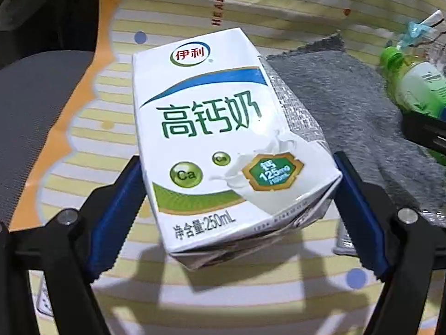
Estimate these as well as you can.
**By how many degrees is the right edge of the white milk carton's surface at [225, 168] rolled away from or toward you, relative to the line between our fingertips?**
0°

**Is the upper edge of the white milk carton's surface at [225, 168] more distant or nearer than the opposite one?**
More distant

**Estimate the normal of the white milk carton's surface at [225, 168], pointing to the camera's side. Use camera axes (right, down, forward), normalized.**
(-0.03, -0.53, -0.84)

